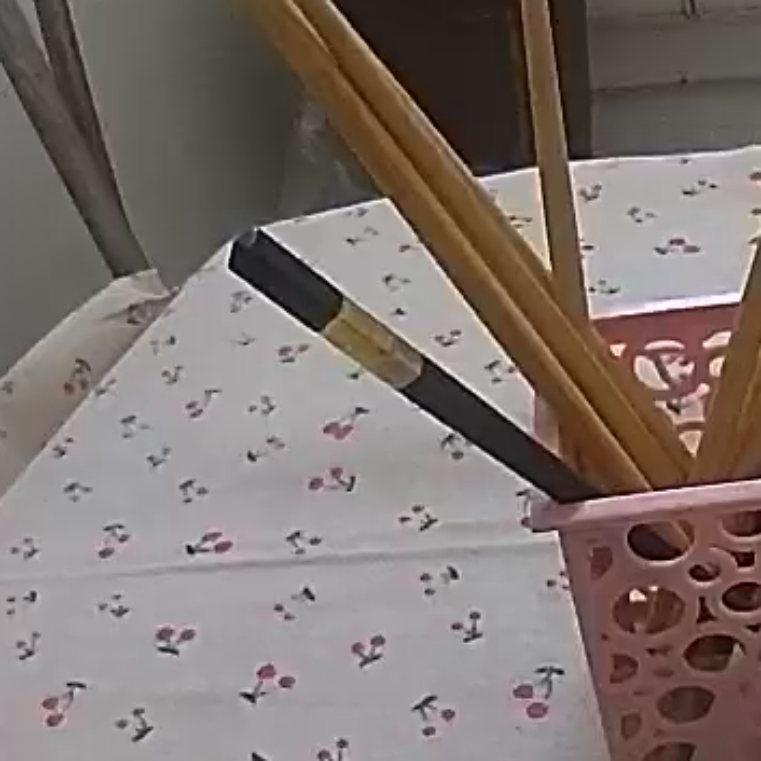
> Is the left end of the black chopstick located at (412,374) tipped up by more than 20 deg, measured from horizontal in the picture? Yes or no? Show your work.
Ends: left (234,242); right (592,505)
Result: yes
